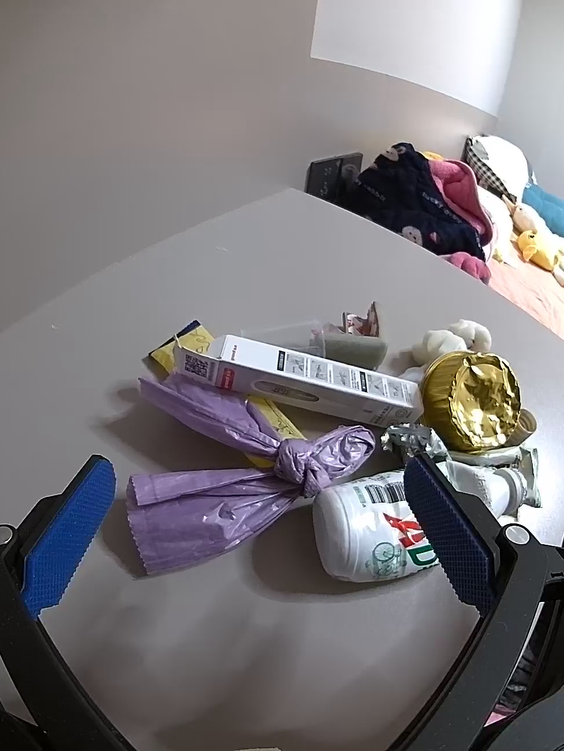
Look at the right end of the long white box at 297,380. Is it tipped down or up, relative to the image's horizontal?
down
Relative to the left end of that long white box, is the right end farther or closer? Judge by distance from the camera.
farther
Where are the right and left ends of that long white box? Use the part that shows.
421,411 and 173,348
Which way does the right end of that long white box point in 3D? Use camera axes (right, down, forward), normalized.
(0.96, 0.25, 0.17)
